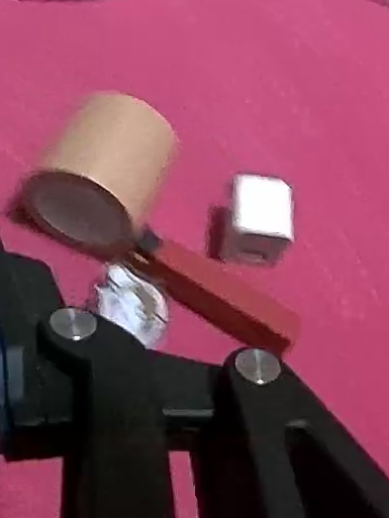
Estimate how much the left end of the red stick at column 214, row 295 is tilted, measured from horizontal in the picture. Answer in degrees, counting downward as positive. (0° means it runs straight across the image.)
-32
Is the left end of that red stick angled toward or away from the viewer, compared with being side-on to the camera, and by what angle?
away from the viewer by 2°
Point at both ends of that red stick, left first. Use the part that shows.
column 133, row 243 and column 294, row 345
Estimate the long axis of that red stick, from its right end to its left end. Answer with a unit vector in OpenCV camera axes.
[-0.84, -0.53, 0.10]
